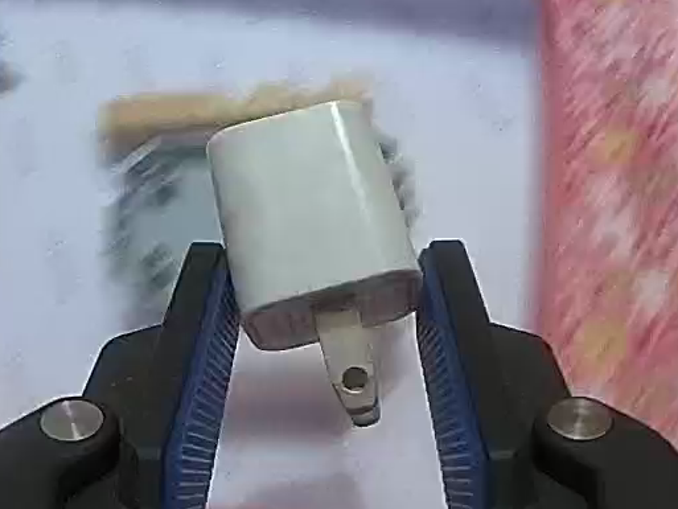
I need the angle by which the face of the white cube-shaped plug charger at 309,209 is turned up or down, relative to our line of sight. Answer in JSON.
{"direction": "up", "degrees": 23}

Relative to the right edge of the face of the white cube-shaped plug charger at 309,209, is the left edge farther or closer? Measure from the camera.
Farther

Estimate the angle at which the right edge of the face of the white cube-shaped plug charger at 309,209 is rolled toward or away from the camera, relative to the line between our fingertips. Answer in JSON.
{"direction": "toward", "degrees": 9}

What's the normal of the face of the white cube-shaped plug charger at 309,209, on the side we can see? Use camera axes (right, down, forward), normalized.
[-0.14, -0.34, -0.93]

